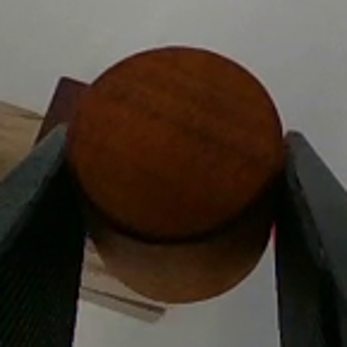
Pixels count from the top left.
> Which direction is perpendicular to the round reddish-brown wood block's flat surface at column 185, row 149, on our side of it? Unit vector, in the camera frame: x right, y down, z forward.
(0.03, -0.46, -0.89)
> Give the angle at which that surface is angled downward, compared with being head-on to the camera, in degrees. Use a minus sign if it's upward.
-29
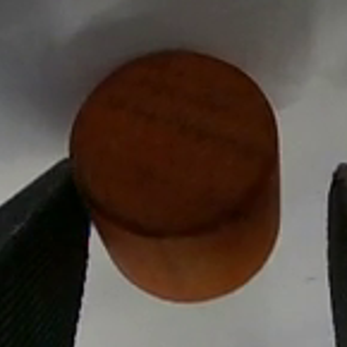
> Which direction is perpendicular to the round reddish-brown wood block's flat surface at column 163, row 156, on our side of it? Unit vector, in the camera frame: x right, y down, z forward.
(-0.04, -0.16, -0.99)
